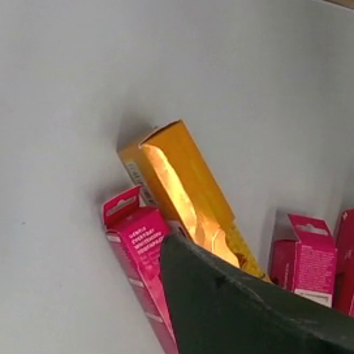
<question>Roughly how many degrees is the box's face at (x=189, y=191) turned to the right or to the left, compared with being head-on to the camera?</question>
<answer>26 degrees right.</answer>
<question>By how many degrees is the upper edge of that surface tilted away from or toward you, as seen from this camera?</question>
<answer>2 degrees away.</answer>
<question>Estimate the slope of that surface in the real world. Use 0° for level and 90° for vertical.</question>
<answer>4 degrees.</answer>
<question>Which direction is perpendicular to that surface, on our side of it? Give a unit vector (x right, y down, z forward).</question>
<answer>[0.41, -0.06, -0.91]</answer>
